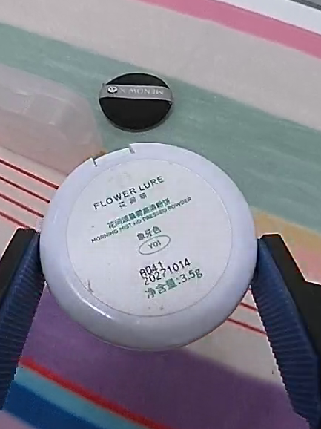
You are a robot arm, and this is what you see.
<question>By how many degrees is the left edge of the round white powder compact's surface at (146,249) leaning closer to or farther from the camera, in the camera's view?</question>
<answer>0°</answer>
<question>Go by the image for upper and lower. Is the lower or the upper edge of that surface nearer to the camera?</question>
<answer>Lower</answer>
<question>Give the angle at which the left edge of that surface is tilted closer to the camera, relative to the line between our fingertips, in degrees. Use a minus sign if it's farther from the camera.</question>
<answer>-1</answer>
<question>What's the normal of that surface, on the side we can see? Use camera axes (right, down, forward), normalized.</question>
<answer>[0.02, -0.35, -0.93]</answer>
